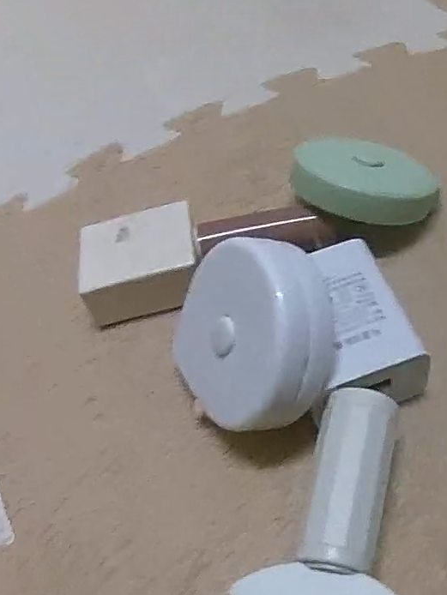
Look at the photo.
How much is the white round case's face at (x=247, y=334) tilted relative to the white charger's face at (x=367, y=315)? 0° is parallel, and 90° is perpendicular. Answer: 54°
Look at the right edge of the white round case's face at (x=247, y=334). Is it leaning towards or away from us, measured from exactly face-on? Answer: Towards us
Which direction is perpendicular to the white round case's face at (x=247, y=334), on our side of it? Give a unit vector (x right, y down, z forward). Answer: [-0.79, -0.01, -0.62]
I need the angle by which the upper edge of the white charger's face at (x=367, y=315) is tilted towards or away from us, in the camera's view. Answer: 35° away from us
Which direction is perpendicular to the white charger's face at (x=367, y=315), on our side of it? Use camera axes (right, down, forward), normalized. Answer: [-0.12, -0.59, -0.80]
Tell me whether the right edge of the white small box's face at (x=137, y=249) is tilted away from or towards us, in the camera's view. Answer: Towards us
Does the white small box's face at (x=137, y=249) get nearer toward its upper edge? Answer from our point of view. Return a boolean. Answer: False
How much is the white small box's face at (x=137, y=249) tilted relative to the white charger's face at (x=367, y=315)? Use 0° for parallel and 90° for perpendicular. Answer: 3°
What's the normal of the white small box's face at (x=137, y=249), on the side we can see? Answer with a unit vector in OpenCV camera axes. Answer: [-0.17, -0.57, -0.80]
